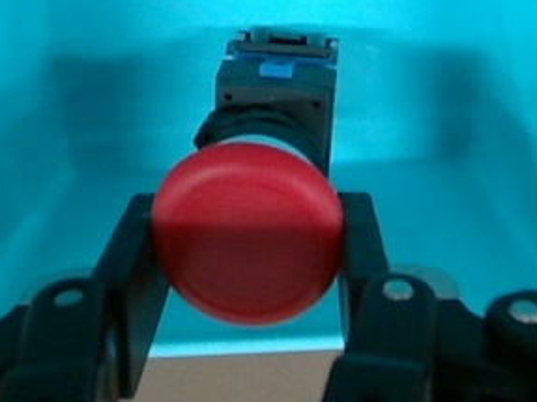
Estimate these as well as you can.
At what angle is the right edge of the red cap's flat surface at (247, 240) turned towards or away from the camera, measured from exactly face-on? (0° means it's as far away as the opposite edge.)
5 deg towards

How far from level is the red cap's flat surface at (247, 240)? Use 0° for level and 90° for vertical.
6 deg

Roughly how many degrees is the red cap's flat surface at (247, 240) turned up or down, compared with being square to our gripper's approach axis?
2 deg down

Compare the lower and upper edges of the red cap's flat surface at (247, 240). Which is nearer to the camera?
Upper

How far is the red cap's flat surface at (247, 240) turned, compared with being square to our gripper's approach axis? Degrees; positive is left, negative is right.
0

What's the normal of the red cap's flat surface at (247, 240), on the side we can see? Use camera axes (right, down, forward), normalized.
x=-0.05, y=0.42, z=-0.91

